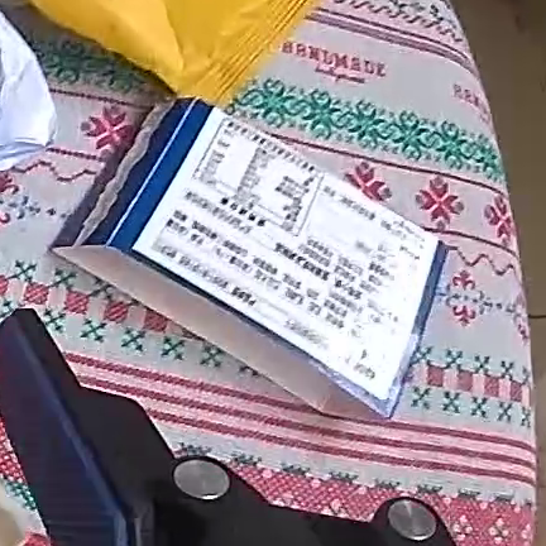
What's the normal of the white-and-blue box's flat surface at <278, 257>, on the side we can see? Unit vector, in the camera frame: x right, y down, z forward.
[0.33, -0.44, -0.84]
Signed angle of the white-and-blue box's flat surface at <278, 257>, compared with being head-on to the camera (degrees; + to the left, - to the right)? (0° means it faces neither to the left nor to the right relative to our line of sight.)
-22
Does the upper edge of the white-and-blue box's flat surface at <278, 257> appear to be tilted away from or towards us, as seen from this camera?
away
